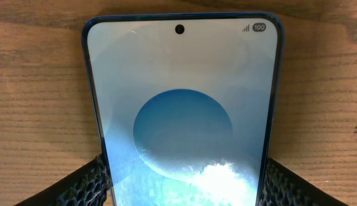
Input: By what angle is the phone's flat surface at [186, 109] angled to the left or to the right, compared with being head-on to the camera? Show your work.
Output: Normal (right, down, forward): [-0.05, 0.31, -0.95]
Result: 1° left.
